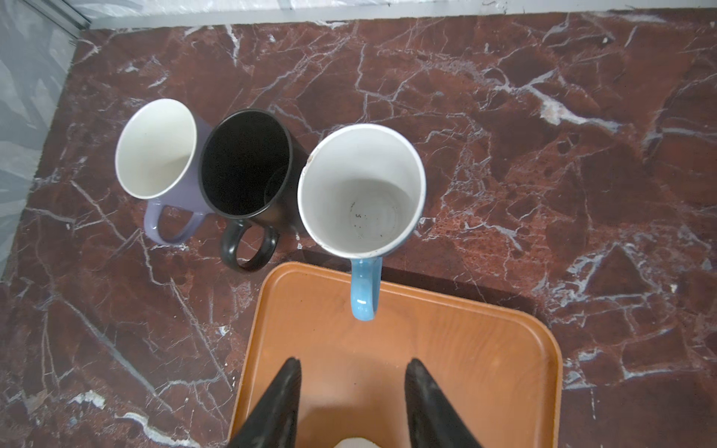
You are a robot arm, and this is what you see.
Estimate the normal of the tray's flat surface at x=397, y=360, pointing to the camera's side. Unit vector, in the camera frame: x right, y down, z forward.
x=-0.17, y=-0.17, z=-0.97
